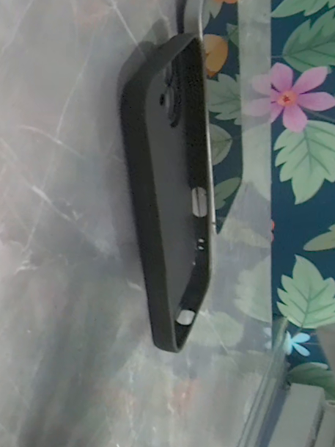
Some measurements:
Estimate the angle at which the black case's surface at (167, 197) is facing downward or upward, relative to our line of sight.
5° downward
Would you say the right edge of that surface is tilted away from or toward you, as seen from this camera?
Away from me
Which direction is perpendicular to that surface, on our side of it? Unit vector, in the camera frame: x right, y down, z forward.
(0.97, 0.04, -0.23)
